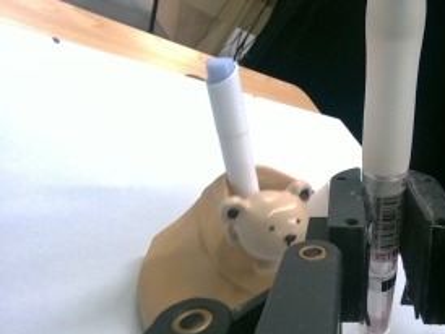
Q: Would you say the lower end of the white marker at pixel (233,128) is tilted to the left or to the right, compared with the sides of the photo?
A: right
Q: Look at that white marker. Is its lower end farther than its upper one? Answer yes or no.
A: yes
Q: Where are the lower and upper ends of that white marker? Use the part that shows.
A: (245,194) and (219,57)
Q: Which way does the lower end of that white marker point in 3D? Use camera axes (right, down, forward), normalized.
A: [0.17, 0.89, 0.43]
